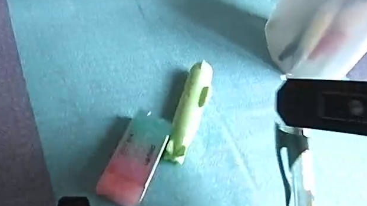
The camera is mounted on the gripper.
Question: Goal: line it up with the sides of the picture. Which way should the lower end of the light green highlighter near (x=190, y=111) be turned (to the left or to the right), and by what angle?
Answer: Turn it 19 deg right

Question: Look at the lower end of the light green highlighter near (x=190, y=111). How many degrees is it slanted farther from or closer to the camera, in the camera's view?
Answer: 37 deg closer

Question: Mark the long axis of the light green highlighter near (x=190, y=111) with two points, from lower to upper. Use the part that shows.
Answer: (x=172, y=162) and (x=206, y=61)

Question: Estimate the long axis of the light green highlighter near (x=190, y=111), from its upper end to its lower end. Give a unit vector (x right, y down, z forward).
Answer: x=-0.27, y=0.75, z=-0.60

